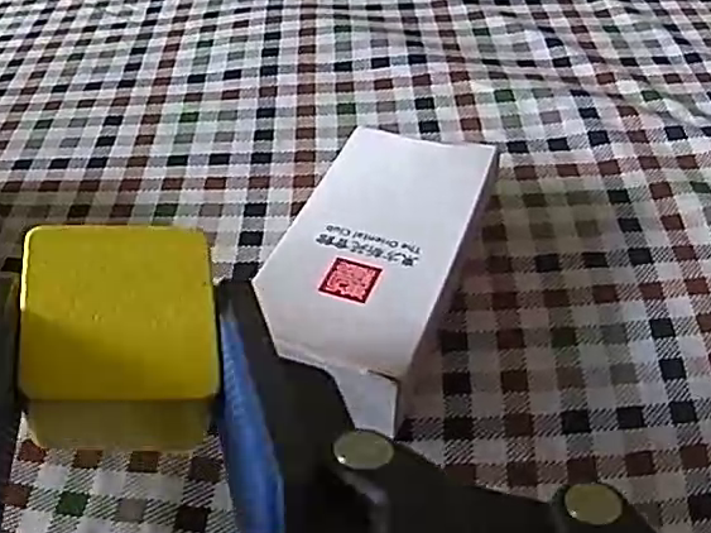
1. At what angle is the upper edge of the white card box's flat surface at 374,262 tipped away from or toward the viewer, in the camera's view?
44 degrees away from the viewer
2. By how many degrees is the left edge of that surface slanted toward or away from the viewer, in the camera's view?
1 degree away from the viewer
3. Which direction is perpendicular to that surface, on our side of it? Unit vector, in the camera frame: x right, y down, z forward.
(-0.03, -0.69, -0.72)
